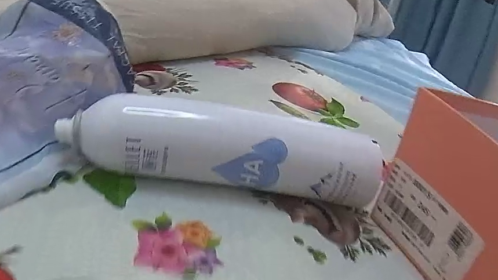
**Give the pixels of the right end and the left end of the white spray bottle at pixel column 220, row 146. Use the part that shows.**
column 381, row 183 and column 54, row 129

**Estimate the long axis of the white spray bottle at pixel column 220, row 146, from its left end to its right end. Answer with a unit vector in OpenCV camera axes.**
(0.97, 0.16, 0.20)

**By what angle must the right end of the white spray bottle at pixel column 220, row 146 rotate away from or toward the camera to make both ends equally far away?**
turn it toward the camera by 9 degrees

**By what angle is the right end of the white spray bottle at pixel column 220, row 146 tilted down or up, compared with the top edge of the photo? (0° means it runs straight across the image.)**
down by 9 degrees

